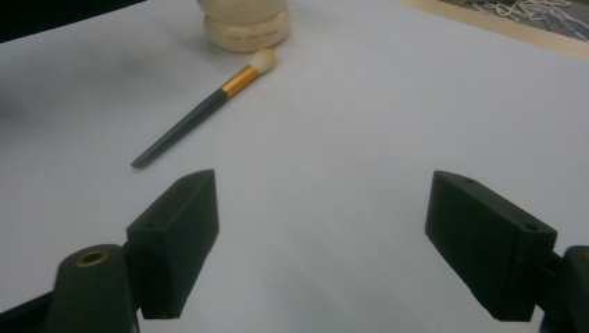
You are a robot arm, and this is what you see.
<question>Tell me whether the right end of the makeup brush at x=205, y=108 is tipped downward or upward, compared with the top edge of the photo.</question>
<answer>upward</answer>
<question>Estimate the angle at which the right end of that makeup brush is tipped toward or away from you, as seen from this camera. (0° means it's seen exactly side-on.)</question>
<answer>away from me by 28°</answer>
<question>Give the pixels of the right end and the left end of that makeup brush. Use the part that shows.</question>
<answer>x=274, y=52 and x=134, y=168</answer>
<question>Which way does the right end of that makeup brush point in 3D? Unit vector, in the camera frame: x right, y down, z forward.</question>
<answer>x=0.55, y=-0.67, z=0.50</answer>
